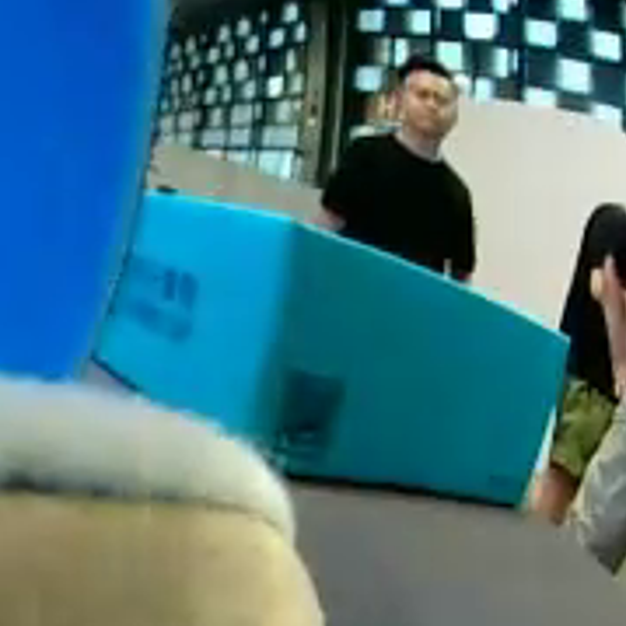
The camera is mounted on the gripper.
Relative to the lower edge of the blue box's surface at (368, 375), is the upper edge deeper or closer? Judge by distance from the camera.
Closer.
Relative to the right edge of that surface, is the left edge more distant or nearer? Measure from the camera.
Nearer.
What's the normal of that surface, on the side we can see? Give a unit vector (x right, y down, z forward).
(0.61, 0.23, -0.76)
